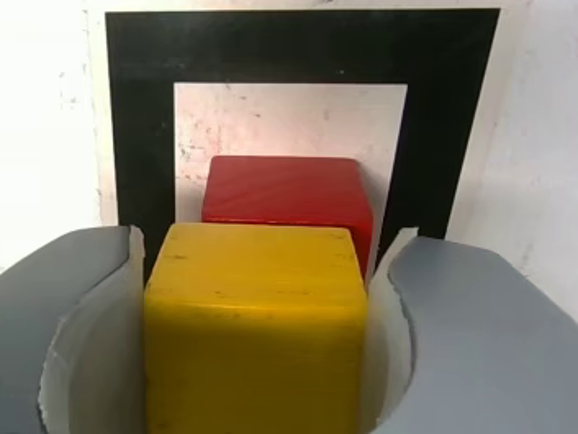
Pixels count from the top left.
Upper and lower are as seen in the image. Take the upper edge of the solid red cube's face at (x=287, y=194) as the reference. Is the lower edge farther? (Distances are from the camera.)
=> No.
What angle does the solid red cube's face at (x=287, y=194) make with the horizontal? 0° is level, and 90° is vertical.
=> 89 degrees.
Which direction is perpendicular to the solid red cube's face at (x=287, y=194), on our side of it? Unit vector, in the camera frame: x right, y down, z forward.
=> [0.07, -0.90, -0.43]
